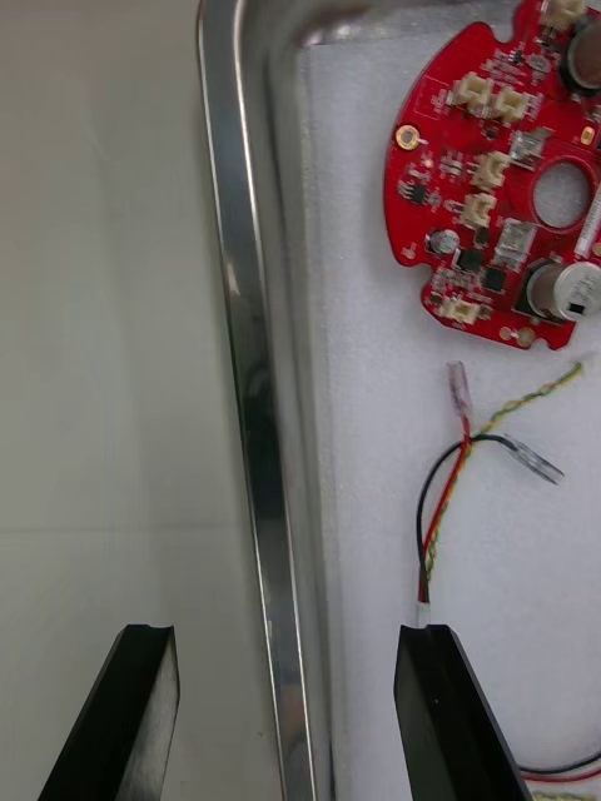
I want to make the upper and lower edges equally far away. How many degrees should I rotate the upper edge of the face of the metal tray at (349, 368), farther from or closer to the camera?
turn it 8° farther from the camera
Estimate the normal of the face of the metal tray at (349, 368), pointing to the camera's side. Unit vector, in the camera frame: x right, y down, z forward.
(-0.03, 0.21, -0.98)
